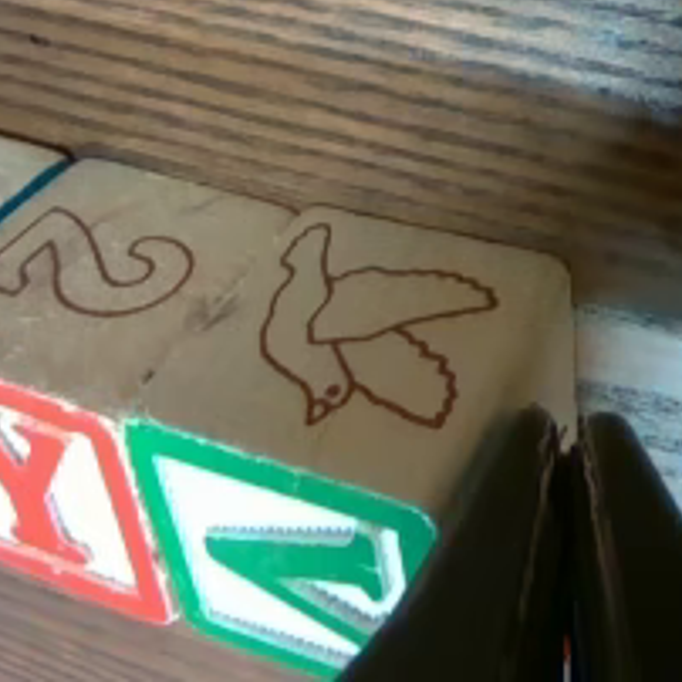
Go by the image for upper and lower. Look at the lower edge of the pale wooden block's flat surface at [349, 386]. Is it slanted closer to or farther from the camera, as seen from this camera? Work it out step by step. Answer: Normal (right, down, forward): x=-0.15, y=-0.69, z=-0.71
Result: Closer
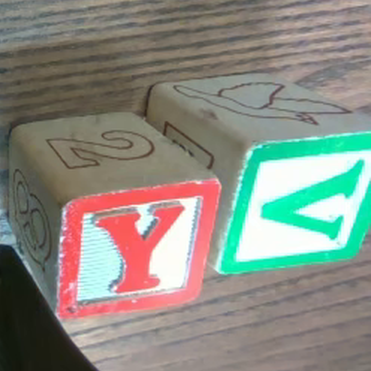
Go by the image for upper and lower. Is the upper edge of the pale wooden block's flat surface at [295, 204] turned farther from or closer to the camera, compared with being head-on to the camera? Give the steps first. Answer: Normal (right, down, forward): x=0.52, y=0.51, z=-0.69
Result: Closer
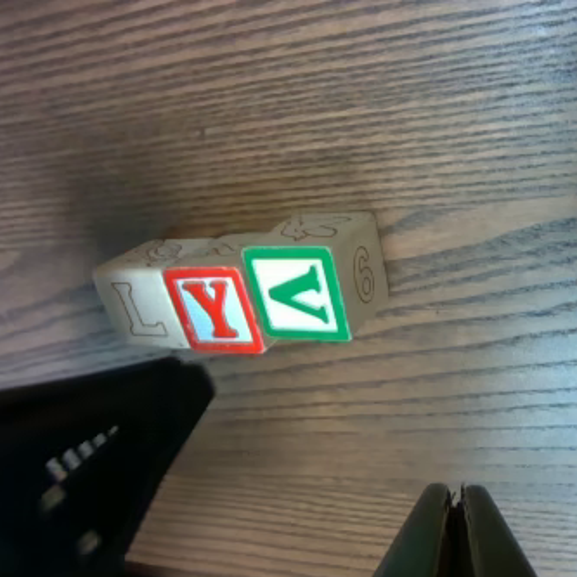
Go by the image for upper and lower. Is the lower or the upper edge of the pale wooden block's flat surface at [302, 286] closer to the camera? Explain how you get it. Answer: Normal (right, down, forward): x=-0.52, y=0.43, z=-0.74
Result: Upper
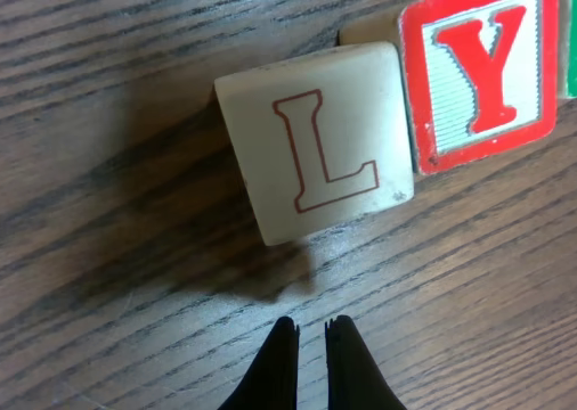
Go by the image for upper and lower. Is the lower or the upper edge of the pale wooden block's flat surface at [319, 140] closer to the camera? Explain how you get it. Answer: Normal (right, down, forward): x=0.18, y=0.34, z=-0.92
Result: Upper
